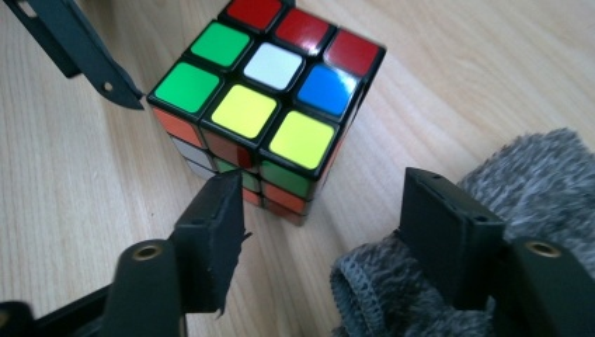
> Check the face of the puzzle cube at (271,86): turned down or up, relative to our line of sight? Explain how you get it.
Normal (right, down, forward): x=0.06, y=-0.38, z=-0.92
Result: up
